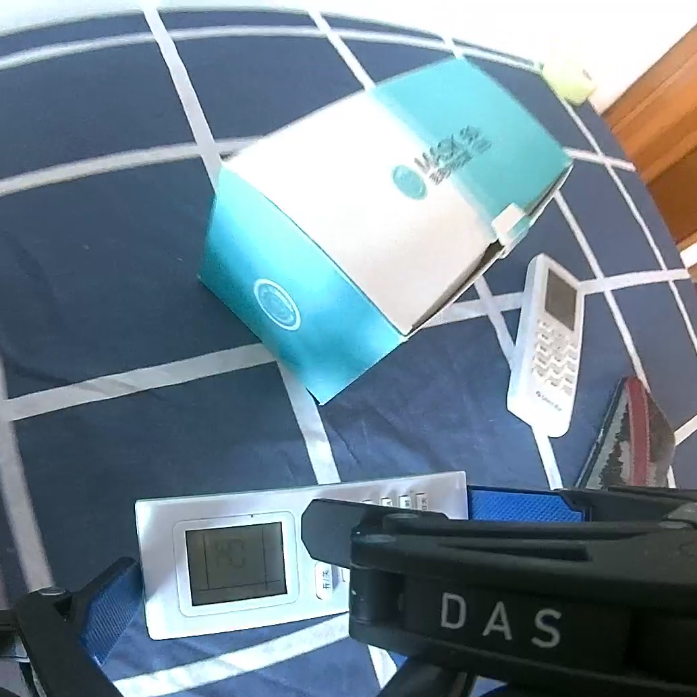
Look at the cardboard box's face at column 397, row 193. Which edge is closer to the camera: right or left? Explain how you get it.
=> Normal (right, down, forward): x=0.41, y=-0.33, z=-0.85
Result: left
